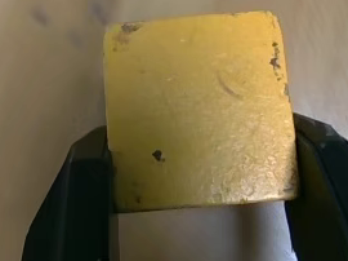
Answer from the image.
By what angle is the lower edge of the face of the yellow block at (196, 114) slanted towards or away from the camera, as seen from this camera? 8 degrees towards.
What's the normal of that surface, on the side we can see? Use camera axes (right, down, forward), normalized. [-0.02, -0.12, -0.99]
